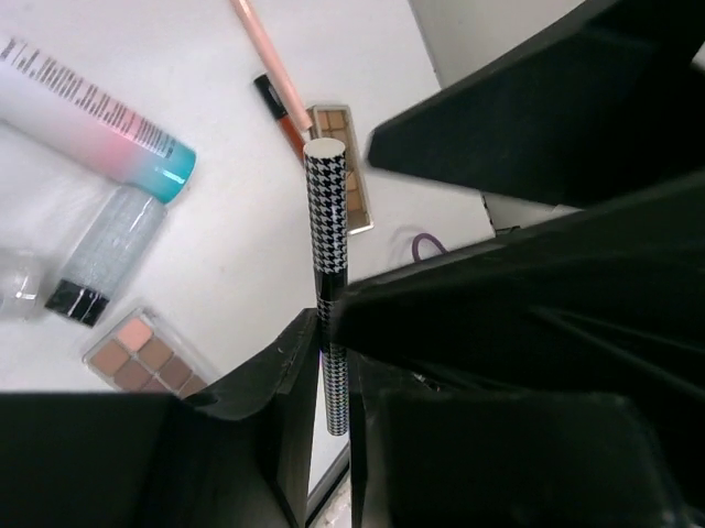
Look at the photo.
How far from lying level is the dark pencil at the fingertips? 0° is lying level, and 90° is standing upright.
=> 30 degrees
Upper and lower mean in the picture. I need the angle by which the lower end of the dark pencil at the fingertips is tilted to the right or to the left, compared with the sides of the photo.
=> 2 degrees right
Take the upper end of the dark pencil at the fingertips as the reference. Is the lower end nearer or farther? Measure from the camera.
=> farther
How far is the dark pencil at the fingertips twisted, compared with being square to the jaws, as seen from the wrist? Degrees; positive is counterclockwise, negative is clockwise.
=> 0
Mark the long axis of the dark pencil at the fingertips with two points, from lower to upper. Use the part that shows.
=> (334, 435) and (325, 138)
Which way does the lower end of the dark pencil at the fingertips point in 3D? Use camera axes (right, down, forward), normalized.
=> (-0.01, 0.76, 0.65)
